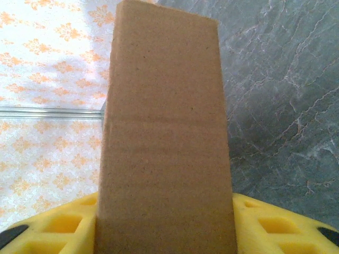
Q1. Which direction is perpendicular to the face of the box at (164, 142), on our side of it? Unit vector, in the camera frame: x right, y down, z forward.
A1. [0.25, -0.25, -0.94]

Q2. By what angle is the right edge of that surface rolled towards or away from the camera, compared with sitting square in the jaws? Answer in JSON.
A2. {"direction": "away", "degrees": 15}

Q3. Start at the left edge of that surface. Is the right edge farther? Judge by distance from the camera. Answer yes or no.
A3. yes

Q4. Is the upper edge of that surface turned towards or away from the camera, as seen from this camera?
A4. away

